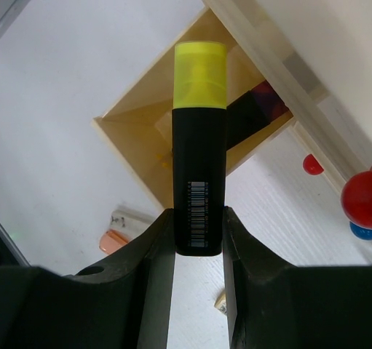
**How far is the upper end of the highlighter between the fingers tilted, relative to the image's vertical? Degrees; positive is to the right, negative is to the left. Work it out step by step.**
Ends: upper <200, 41>; lower <196, 255>
Result: 1

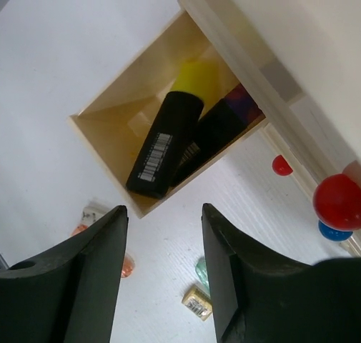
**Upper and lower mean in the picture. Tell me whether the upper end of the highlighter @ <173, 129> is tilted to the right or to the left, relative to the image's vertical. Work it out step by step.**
Ends: upper <207, 58>; lower <142, 196>
Result: To the right

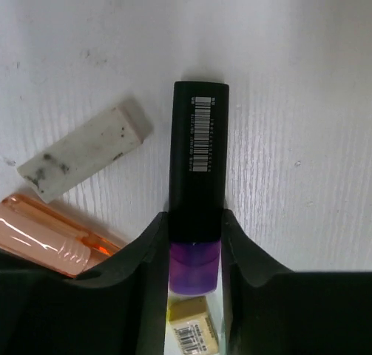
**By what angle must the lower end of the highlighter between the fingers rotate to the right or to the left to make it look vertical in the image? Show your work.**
Ends: lower <192, 295>; upper <200, 81>
Result: Turn it to the right by 2 degrees

